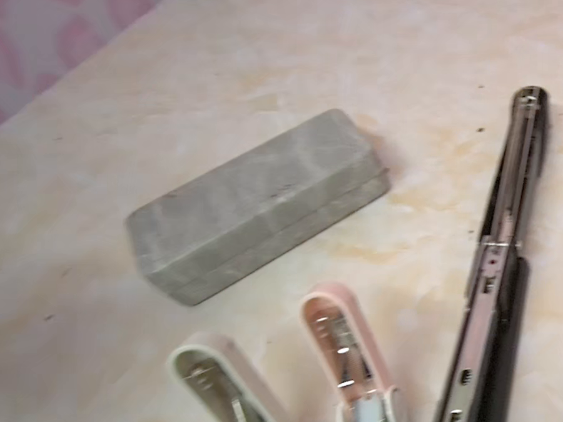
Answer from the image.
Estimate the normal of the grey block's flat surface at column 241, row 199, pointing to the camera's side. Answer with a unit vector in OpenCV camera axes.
[-0.49, -0.67, -0.55]
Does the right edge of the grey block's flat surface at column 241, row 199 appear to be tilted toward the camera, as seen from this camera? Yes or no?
yes
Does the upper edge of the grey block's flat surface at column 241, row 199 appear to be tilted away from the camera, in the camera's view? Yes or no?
yes
